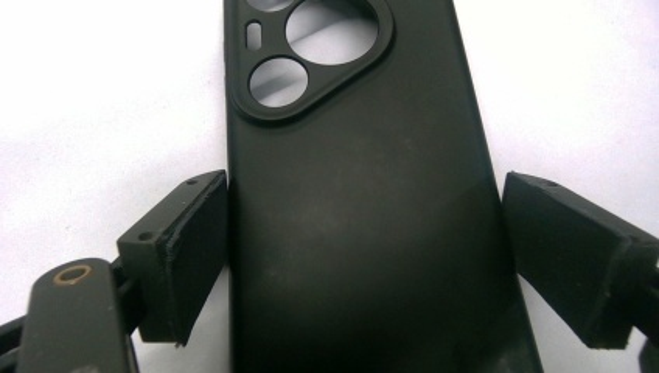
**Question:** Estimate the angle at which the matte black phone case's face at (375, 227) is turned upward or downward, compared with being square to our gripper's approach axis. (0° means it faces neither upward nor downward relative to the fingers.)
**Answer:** Up by 30°

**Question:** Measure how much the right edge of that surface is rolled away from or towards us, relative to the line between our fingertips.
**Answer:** Towards by 2°

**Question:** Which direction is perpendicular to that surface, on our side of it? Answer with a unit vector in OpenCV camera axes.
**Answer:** x=-0.03, y=-0.22, z=-0.97

